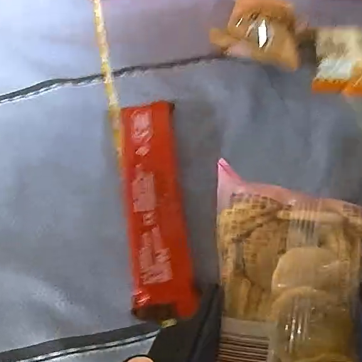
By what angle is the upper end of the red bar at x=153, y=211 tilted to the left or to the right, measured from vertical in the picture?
8 degrees left
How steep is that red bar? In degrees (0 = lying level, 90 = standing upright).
1 degree
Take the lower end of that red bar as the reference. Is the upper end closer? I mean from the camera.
no
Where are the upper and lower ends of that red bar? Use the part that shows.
x=141, y=103 and x=171, y=319
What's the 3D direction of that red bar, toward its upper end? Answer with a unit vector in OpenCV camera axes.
x=-0.15, y=-0.82, z=0.55
